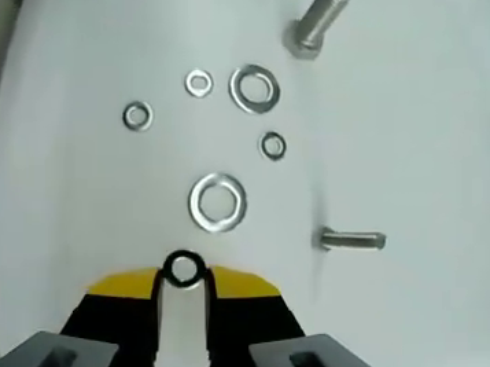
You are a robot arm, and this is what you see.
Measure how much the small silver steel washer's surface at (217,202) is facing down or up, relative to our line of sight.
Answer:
up by 3°
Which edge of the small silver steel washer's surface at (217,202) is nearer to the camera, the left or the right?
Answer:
left
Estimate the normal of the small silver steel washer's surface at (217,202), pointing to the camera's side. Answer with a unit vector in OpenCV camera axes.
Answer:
[0.26, -0.12, -0.96]
